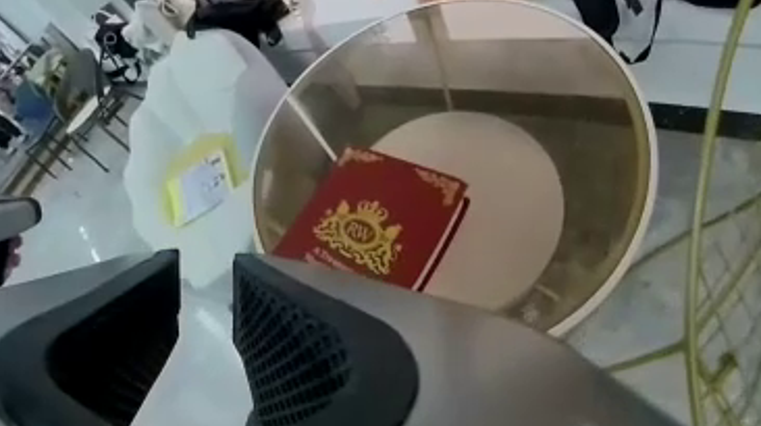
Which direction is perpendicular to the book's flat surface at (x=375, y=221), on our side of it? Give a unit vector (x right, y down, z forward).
(-0.26, -0.36, -0.89)

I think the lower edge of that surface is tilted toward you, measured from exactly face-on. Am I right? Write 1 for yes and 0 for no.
1

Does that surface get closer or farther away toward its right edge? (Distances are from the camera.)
Closer.

